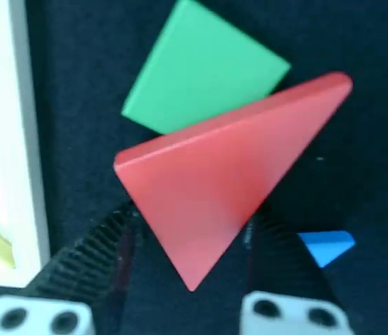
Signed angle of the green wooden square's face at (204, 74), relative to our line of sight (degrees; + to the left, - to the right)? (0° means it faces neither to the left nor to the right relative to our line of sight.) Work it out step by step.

Normal (right, down, forward): [0.08, 0.53, -0.84]
Result: -7

